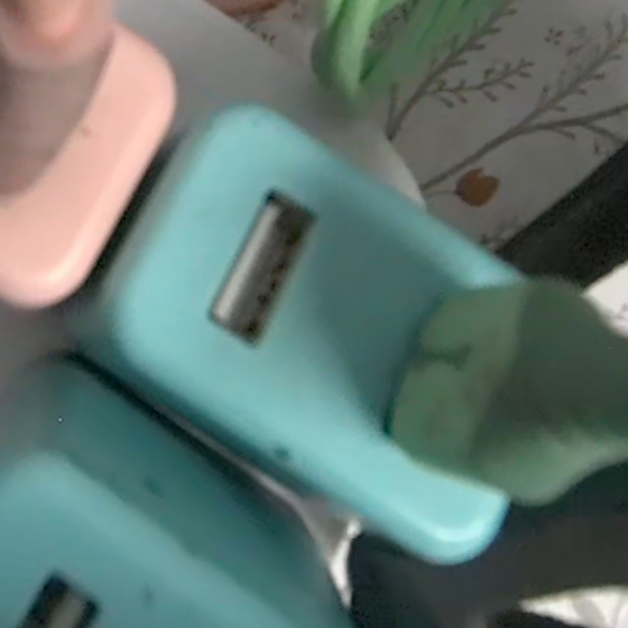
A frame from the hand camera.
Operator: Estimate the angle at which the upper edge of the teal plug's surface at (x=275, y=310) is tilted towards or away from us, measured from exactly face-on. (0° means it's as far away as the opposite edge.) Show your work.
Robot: Normal (right, down, forward): (0.26, 0.04, -0.96)
Result: 2° towards
